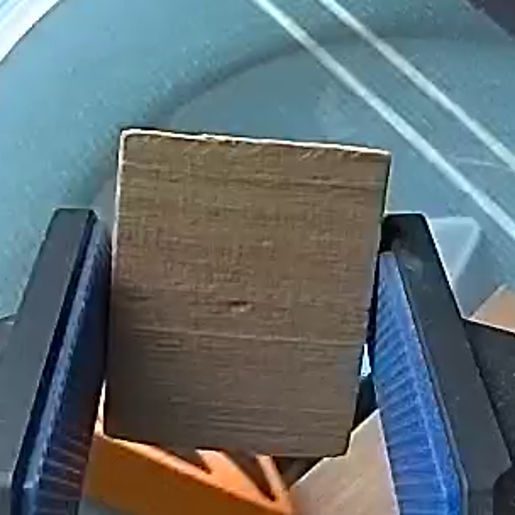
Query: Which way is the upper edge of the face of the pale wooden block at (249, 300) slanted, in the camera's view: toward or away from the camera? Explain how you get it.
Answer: Normal (right, down, forward): (0.01, 0.34, -0.94)
Result: toward the camera
